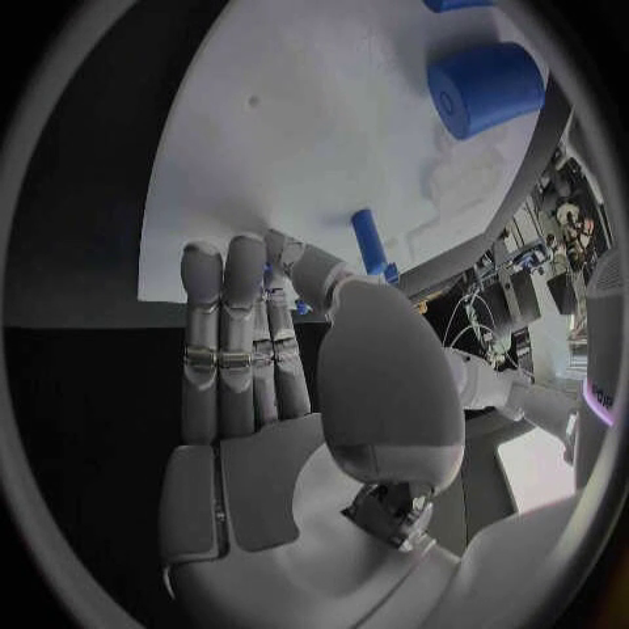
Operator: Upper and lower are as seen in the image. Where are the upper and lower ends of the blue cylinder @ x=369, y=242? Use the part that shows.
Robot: x=358, y=211 and x=379, y=273
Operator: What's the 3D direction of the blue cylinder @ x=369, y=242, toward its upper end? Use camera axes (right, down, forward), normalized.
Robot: (-0.24, -0.95, 0.22)
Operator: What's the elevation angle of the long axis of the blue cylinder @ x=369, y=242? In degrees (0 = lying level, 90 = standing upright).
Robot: 88°.
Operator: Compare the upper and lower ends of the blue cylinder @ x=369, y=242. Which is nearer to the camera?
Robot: Lower.
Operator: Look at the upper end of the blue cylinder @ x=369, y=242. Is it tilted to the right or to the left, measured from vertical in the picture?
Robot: Left.
